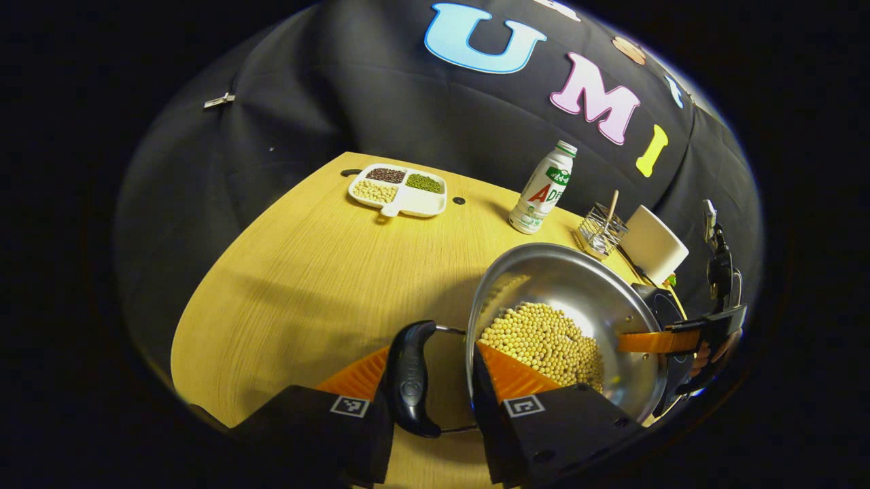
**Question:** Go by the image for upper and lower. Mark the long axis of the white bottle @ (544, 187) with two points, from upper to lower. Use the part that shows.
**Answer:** (568, 143) and (518, 230)

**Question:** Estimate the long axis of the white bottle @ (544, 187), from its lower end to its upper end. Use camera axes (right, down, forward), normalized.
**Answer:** (0.29, -0.77, -0.57)

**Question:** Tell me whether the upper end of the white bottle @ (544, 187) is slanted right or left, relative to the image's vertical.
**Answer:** Right

